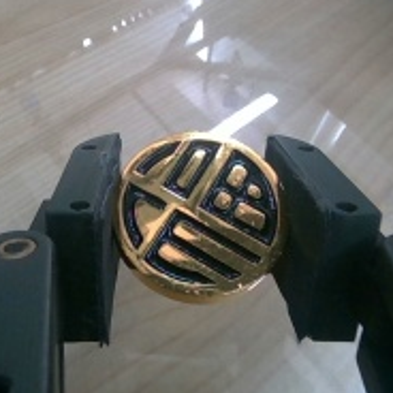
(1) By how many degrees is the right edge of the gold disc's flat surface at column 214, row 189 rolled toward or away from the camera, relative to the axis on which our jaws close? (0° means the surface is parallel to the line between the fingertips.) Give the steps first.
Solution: Normal (right, down, forward): x=0.03, y=-0.45, z=-0.89
Line between the fingertips: x=0.99, y=0.00, z=0.10
Result: 3 degrees toward
